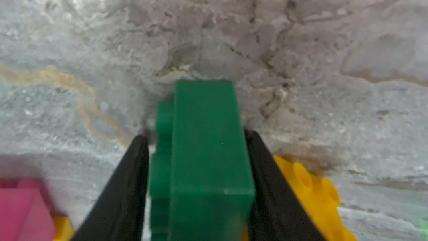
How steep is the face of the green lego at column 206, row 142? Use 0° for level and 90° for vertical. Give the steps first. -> Normal (right, down, forward): (0.14, -0.46, -0.88)
Up: (0.07, 0.79, -0.61)
Result: 79°
